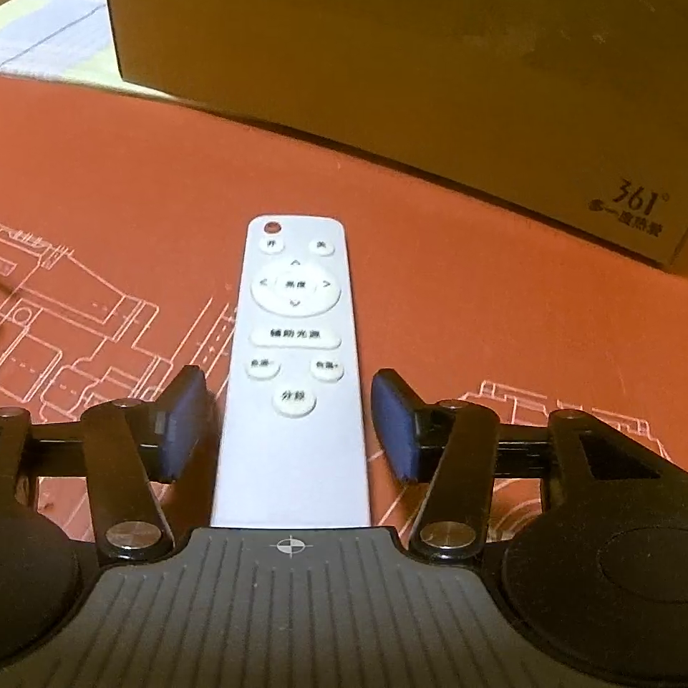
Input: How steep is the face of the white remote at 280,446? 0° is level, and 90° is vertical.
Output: 4 degrees
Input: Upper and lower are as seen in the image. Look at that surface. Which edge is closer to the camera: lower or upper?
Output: lower
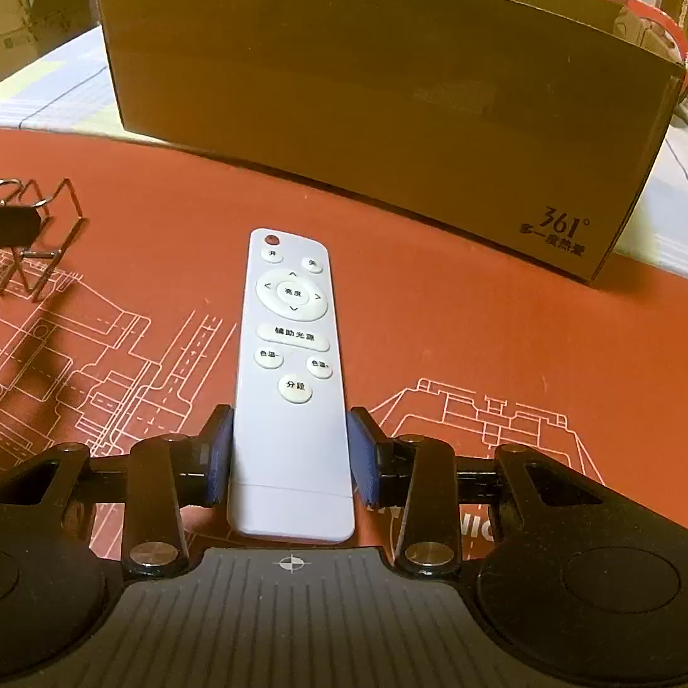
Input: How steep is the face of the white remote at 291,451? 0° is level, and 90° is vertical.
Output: 11 degrees
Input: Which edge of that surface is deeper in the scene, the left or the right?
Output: right
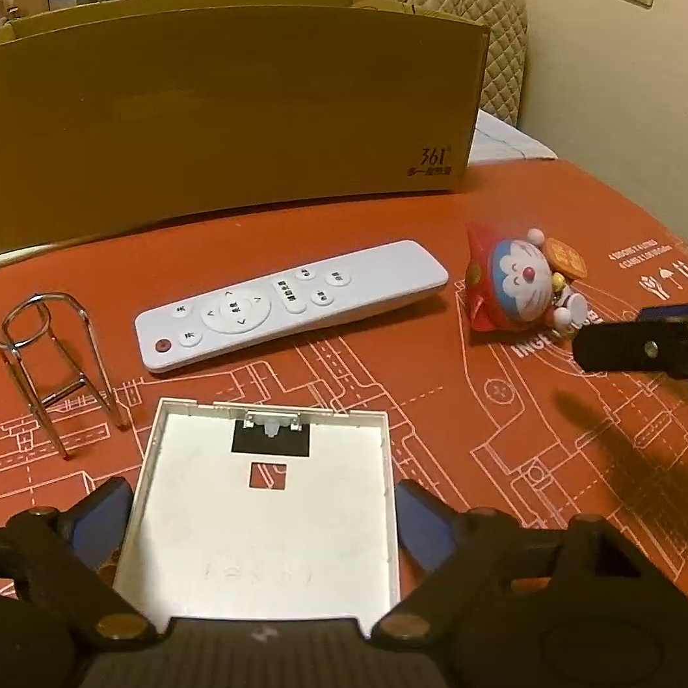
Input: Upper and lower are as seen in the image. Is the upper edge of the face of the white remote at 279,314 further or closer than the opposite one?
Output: further
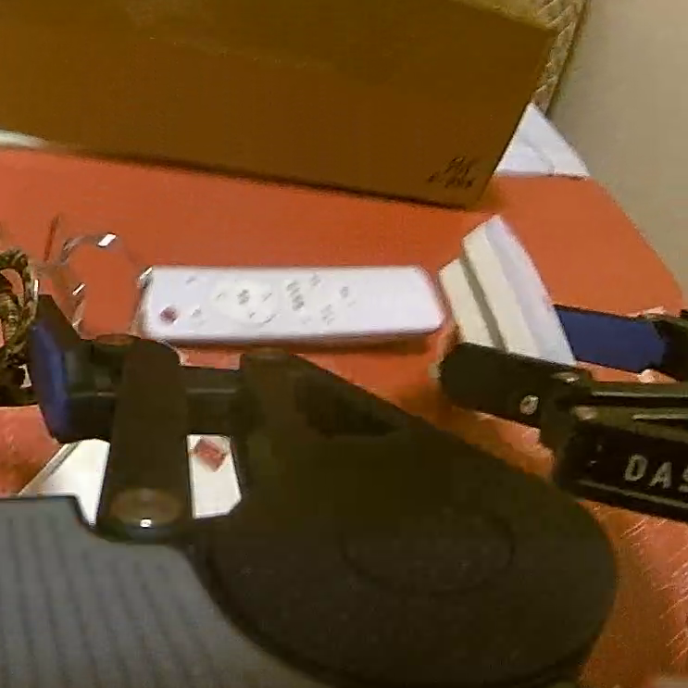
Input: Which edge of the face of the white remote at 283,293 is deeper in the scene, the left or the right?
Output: right
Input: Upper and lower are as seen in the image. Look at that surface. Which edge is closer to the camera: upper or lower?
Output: lower
